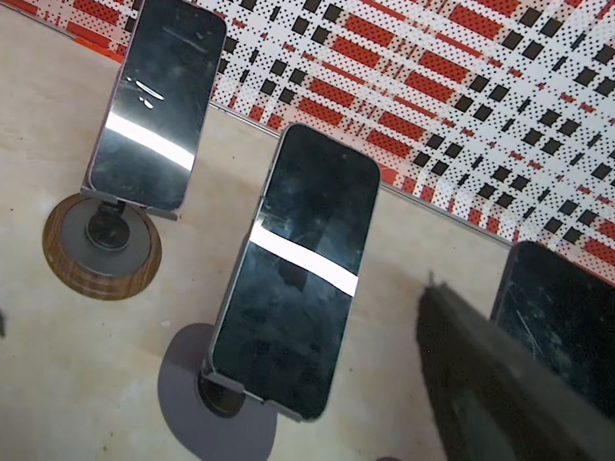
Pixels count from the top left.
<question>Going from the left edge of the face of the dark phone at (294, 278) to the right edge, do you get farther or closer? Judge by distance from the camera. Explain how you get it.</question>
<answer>Normal (right, down, forward): [0.36, -0.02, -0.93]
Result: farther</answer>
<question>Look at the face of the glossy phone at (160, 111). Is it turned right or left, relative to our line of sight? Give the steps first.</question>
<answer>Normal (right, down, forward): [0.53, 0.12, -0.84]
Result: right</answer>
